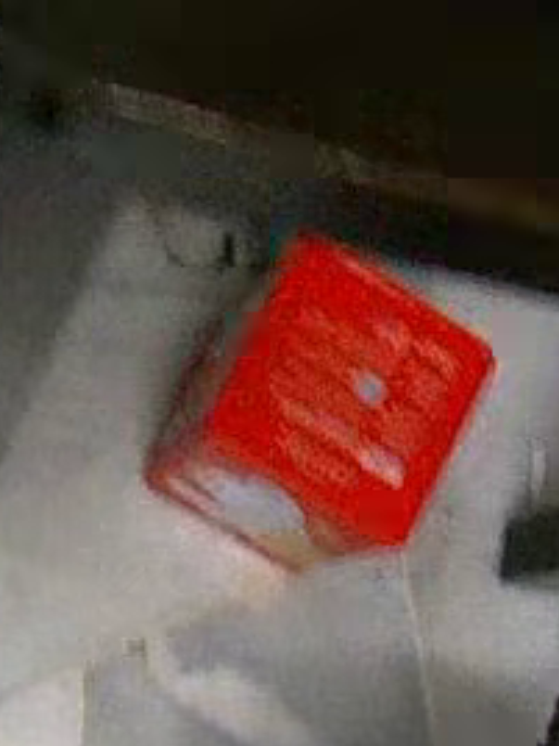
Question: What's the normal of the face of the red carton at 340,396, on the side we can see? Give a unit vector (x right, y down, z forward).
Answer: (0.32, -0.18, -0.93)

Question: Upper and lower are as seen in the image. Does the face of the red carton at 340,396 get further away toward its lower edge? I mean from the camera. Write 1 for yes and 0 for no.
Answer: 0

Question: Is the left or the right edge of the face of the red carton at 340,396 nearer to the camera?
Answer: Left

